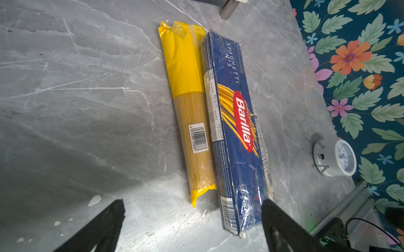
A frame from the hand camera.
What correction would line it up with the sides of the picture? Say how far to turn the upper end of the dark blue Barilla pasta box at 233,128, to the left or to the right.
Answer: turn it right by 9 degrees
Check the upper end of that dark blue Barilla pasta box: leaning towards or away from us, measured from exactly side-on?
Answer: away
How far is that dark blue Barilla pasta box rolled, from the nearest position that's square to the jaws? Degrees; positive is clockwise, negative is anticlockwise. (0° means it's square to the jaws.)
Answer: -7
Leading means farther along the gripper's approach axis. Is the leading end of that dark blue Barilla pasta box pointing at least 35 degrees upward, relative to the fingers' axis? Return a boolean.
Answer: true
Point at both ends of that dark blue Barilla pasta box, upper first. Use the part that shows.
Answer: 217,28 and 249,236
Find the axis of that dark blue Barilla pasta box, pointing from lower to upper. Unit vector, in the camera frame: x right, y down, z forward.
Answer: (-0.11, -0.97, 0.21)
